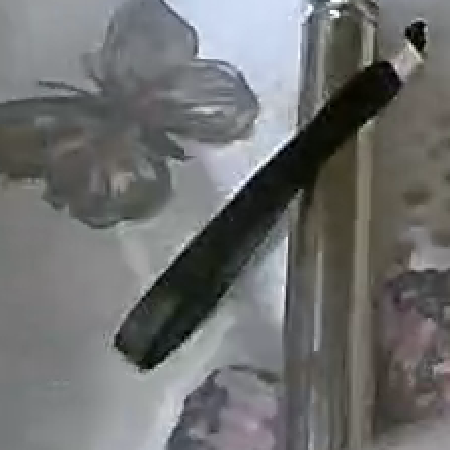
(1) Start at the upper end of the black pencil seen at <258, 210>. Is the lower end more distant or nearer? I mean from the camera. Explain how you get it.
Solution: Ends: lower <123, 358>; upper <389, 57>
Axis, upper to lower (right, down, forward): [-0.65, 0.75, -0.14]
Result: nearer
